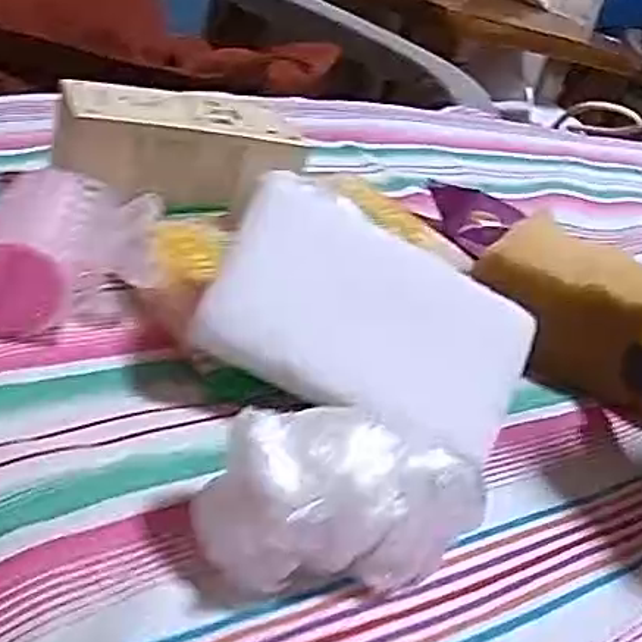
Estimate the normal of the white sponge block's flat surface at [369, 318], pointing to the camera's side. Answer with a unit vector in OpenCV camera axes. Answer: (0.28, -0.29, -0.92)
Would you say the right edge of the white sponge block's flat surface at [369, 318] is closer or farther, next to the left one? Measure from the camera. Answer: Farther
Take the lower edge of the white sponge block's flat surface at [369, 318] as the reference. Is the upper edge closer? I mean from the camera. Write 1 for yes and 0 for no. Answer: 0
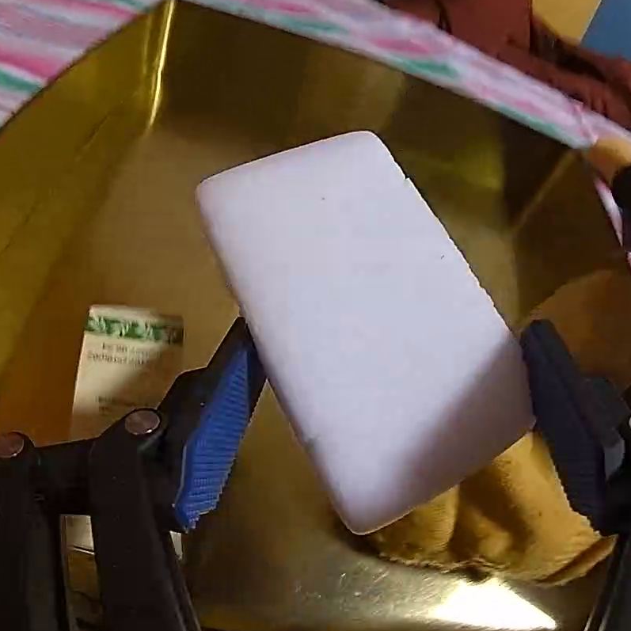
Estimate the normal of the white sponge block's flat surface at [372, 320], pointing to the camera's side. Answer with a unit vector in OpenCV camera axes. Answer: (0.01, -0.29, -0.96)
